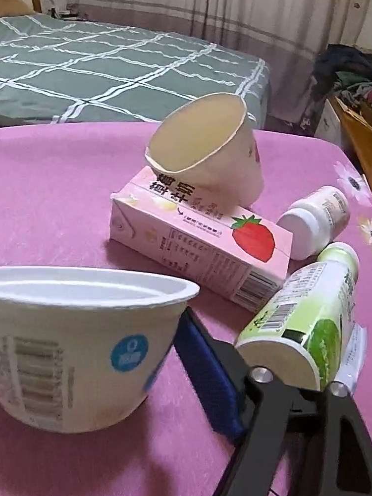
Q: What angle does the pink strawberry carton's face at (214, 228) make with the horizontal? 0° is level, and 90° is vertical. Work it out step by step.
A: Normal (right, down, forward): x=0.23, y=-0.63, z=-0.74
Up: x=0.28, y=-0.63, z=-0.73
Result: 3°
